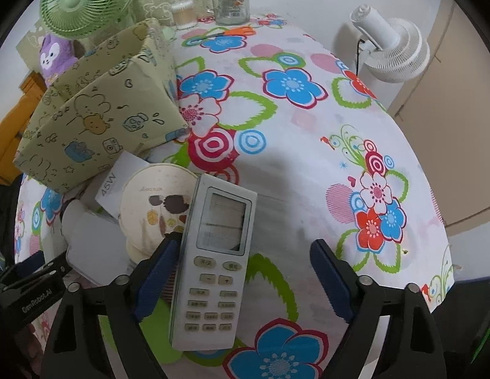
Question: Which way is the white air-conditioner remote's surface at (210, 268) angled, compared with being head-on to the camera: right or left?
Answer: Right.

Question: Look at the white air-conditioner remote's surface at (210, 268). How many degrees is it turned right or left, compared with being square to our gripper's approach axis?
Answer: Right by 31 degrees.

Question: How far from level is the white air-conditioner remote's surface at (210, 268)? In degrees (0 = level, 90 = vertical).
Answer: 31 degrees.

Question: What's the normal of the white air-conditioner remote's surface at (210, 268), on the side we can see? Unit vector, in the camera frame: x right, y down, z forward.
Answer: (0.47, -0.25, -0.85)

